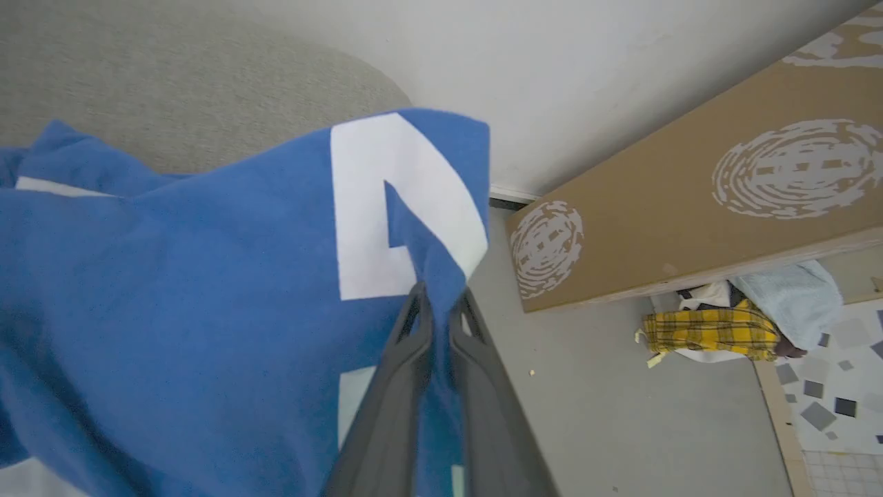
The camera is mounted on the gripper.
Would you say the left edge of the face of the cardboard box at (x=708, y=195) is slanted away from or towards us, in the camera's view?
Away.
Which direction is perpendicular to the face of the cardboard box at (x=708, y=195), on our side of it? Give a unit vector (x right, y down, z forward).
x=-0.90, y=-0.04, z=-0.44
